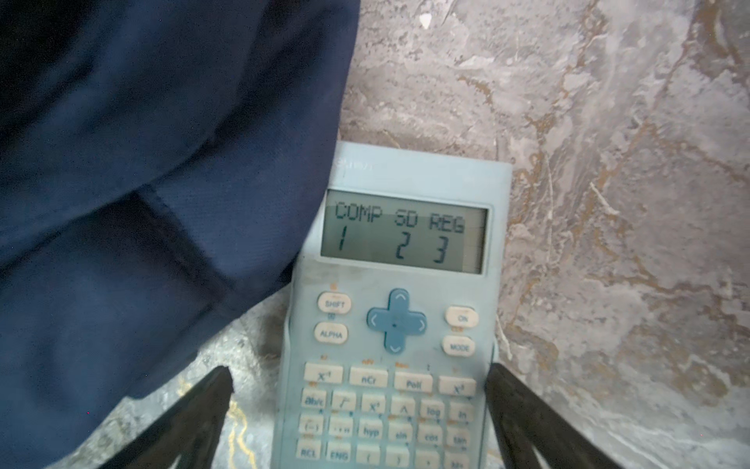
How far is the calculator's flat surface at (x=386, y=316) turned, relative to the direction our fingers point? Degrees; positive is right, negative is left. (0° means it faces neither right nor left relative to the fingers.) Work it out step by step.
Normal (right, down, forward): x=0.07, y=-0.01, z=-1.00
Fingers: x=-0.07, y=-0.47, z=0.88
Result: -1
